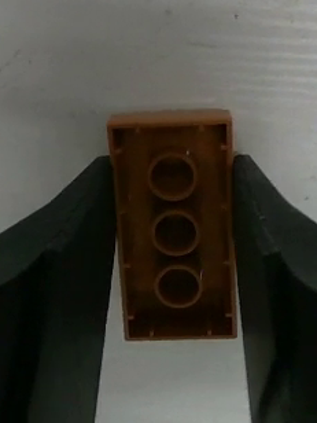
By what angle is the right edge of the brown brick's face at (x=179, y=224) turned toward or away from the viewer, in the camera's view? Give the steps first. Normal (right, down, forward): (-0.05, 0.36, -0.93)
Result: 1° toward
